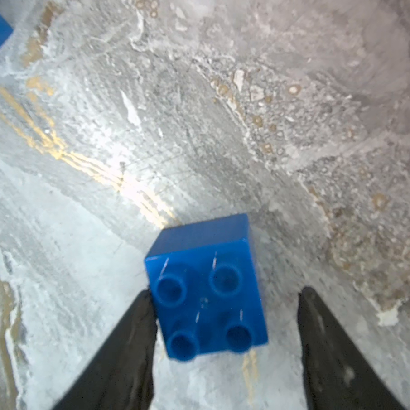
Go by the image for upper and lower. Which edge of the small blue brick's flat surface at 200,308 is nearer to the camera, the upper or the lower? Upper.
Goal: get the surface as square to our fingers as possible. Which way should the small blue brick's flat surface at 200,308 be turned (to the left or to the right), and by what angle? Turn it 6 deg right.
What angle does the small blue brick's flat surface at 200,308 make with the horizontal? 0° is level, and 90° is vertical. 10 deg.
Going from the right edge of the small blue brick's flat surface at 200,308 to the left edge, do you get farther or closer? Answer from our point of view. Farther.
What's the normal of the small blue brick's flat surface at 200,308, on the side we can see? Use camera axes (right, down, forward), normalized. (-0.18, 0.16, -0.97)
